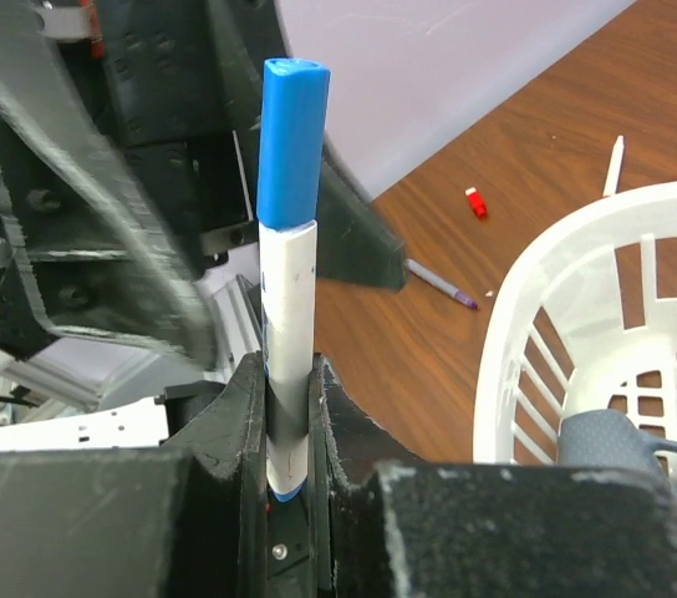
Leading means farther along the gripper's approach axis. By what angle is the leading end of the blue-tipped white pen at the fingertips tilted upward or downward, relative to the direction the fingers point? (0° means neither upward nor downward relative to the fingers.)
72 deg up
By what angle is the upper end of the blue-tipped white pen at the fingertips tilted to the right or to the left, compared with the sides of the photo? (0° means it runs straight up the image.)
1 deg right
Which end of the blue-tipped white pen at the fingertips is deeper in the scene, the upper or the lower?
Lower
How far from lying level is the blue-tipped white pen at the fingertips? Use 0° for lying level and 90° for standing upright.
51 deg
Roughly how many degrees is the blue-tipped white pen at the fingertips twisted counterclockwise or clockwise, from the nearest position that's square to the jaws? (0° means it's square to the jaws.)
1 deg CW
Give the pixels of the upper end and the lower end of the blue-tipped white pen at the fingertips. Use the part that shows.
x=291, y=58 and x=286, y=500
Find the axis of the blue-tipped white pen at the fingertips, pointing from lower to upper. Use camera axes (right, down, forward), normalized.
x=0.06, y=-0.85, z=-0.52
